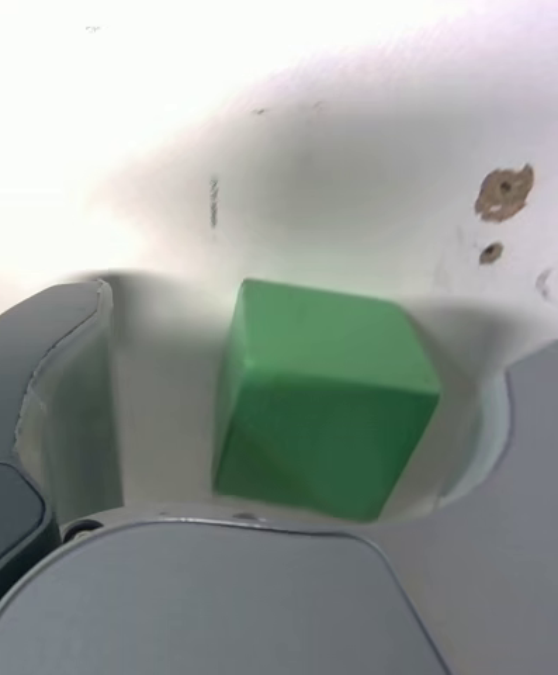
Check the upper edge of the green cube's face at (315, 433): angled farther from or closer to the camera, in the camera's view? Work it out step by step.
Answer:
Normal (right, down, forward): x=0.08, y=0.47, z=-0.88
Result: Closer to the camera
